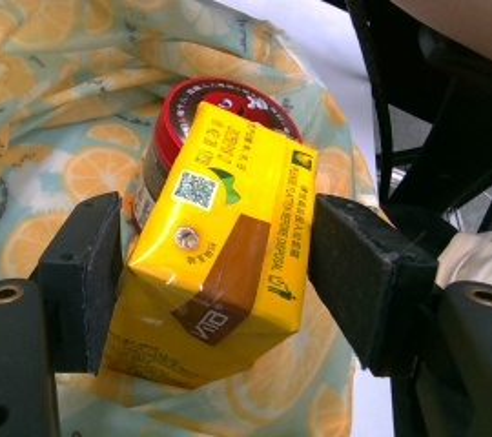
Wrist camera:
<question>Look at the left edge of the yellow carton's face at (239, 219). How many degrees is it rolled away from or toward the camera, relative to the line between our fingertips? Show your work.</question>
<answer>Normal (right, down, forward): x=0.42, y=-0.53, z=-0.74
Line between the fingertips: x=0.98, y=0.01, z=0.17
Result: 16 deg toward</answer>
